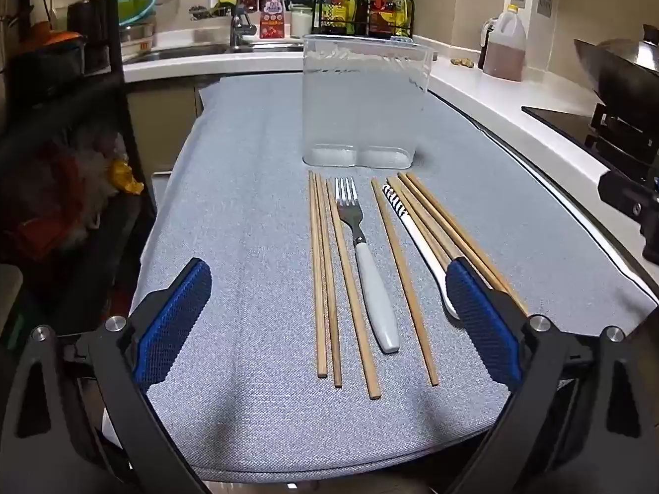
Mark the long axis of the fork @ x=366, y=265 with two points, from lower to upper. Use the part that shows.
x=392, y=352 and x=340, y=177
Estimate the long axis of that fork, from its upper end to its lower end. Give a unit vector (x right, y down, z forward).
x=0.11, y=0.66, z=-0.74
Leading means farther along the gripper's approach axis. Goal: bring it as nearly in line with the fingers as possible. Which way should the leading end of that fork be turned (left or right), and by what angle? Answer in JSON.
{"turn": "right", "degrees": 6}
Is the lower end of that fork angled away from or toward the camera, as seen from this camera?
toward
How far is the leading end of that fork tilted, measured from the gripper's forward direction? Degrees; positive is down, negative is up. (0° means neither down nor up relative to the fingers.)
-13
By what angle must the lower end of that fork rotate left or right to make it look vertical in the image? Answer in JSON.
{"turn": "left", "degrees": 17}
